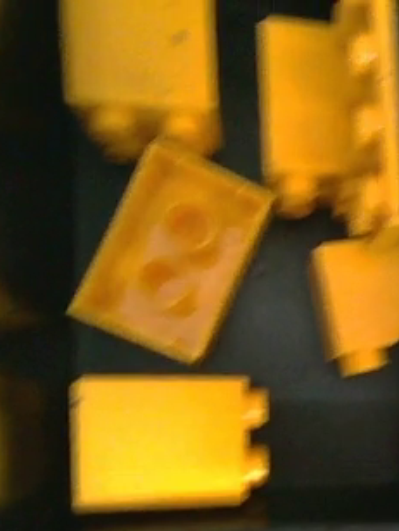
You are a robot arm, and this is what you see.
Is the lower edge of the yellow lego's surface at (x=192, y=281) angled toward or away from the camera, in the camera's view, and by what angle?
toward the camera by 8°
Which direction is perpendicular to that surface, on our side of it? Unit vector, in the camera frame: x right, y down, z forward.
[-0.08, -0.15, -0.98]
